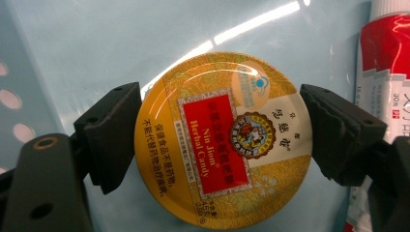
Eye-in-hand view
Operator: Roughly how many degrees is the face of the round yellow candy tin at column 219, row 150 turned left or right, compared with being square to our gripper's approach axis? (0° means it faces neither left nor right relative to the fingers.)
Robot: 3 degrees right
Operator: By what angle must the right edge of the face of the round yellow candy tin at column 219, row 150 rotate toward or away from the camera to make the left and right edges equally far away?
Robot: turn it 6 degrees toward the camera
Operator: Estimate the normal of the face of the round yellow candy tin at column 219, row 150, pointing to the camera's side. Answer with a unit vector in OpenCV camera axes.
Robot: x=0.04, y=0.04, z=-1.00
